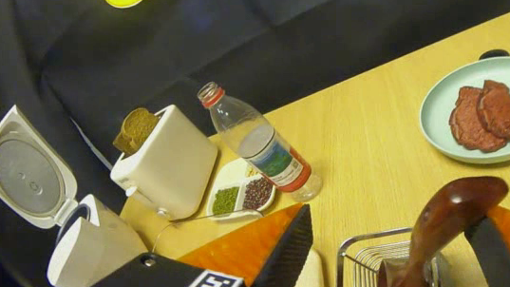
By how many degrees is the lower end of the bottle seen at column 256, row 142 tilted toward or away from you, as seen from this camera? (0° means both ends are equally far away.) Away by 24 degrees
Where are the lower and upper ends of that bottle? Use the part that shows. column 314, row 196 and column 204, row 84
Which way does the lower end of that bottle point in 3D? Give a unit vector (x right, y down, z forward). x=0.62, y=0.69, z=0.37
